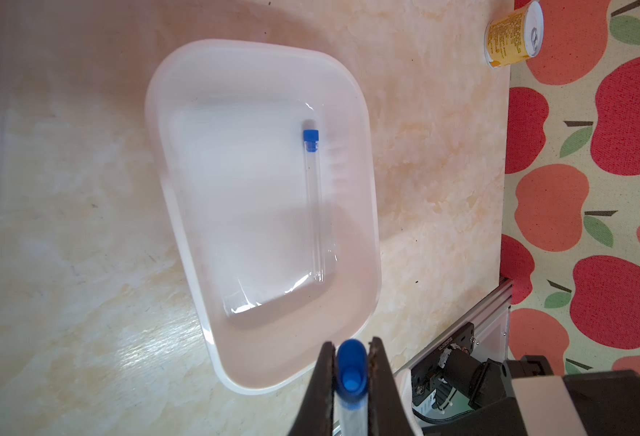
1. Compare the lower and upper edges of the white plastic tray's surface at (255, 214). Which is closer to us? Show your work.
Normal (right, down, forward): (0.49, 0.15, -0.86)
Result: Upper.
